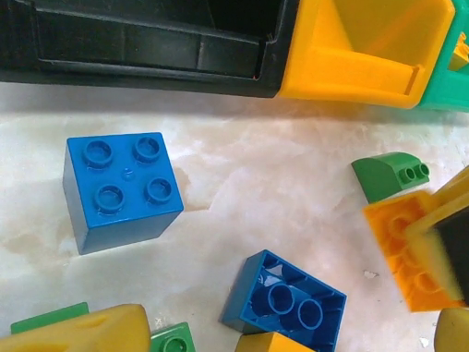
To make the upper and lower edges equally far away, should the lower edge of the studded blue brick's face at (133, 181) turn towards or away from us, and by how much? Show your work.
Normal (right, down, forward): x=0.40, y=-0.36, z=-0.84
Result: turn it 21° away from us

